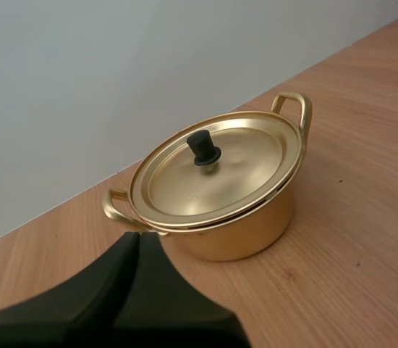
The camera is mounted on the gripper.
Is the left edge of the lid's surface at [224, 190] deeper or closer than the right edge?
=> deeper
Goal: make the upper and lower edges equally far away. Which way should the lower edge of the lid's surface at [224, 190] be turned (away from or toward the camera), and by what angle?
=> turn it 52 deg away from the camera
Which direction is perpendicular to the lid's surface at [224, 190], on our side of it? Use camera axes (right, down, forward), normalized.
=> (-0.38, -0.77, -0.51)
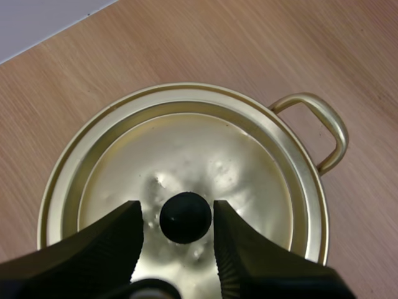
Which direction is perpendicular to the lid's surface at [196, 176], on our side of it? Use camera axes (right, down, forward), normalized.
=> (-0.03, -0.24, -0.97)
